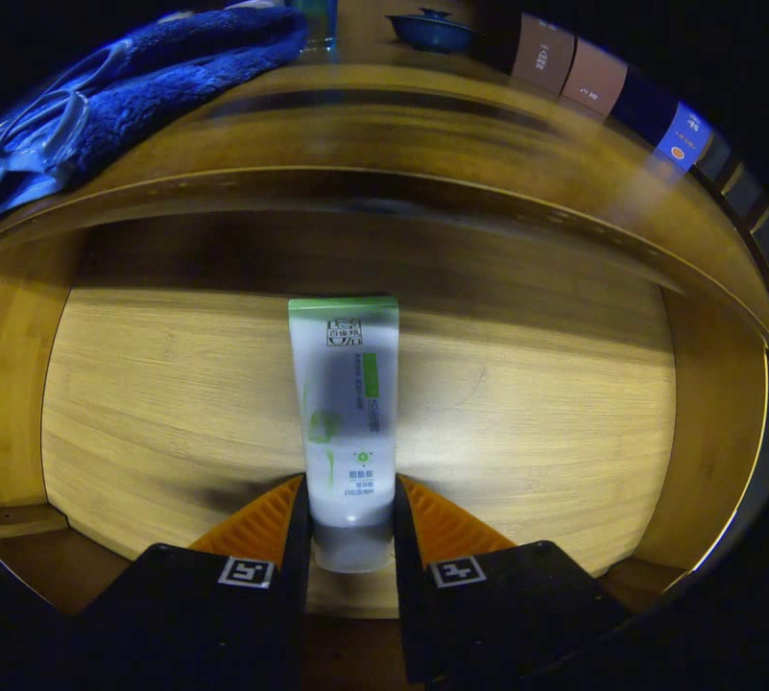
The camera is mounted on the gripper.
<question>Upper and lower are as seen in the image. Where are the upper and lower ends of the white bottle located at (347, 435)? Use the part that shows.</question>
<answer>(341, 297) and (356, 572)</answer>
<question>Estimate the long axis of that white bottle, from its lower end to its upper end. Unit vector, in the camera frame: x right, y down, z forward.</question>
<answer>(-0.05, -0.99, 0.11)</answer>
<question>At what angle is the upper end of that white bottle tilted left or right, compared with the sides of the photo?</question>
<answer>3° left</answer>
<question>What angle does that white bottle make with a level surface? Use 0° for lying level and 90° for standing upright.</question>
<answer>5°</answer>
